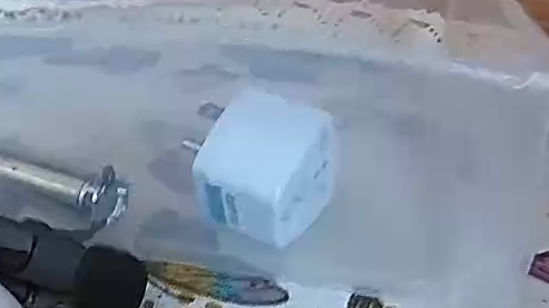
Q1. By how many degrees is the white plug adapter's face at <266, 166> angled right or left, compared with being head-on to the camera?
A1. 9 degrees left

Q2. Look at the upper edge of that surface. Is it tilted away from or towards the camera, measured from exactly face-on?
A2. towards

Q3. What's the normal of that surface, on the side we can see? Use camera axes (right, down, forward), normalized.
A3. [-0.13, 0.51, -0.85]

